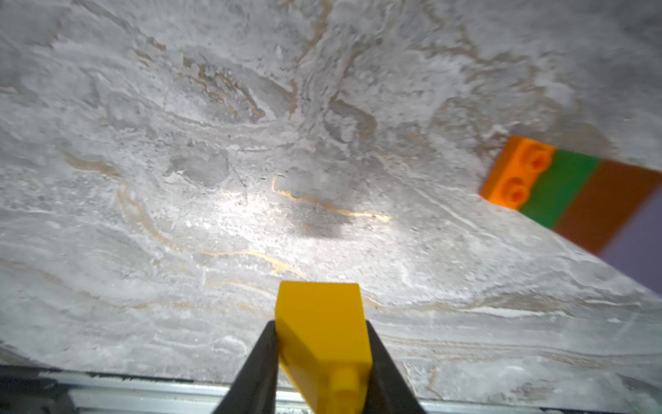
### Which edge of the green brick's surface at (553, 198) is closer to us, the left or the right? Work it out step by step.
Normal (right, down, forward): (-0.95, -0.12, -0.29)
Result: the right edge

